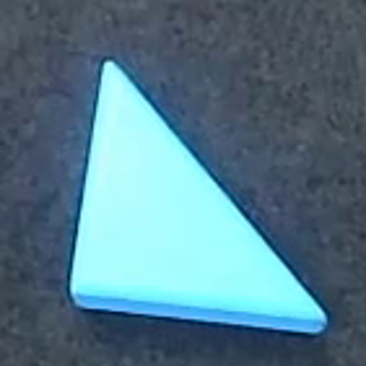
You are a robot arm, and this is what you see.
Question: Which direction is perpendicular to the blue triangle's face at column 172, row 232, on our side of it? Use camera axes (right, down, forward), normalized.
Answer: x=-0.03, y=-0.33, z=-0.94

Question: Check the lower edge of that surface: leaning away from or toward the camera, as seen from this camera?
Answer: toward the camera

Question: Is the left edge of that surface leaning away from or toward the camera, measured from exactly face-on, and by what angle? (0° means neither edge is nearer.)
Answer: 2° away from the camera

